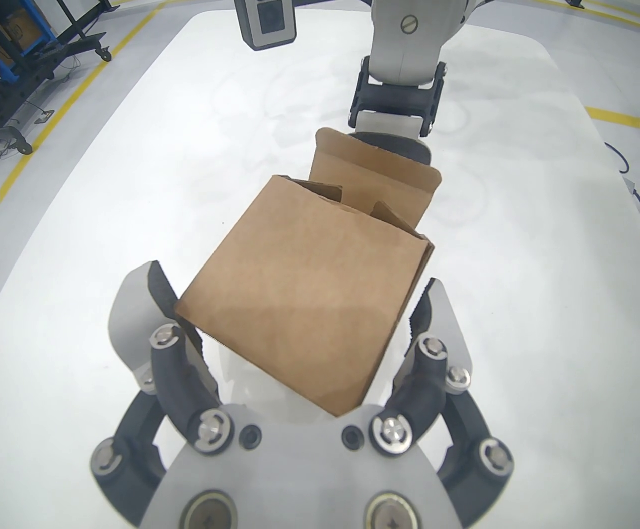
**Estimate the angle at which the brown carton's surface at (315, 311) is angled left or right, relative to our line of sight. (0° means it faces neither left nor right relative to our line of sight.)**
6° right

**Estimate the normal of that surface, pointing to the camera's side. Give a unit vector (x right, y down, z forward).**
x=0.12, y=-0.32, z=-0.94

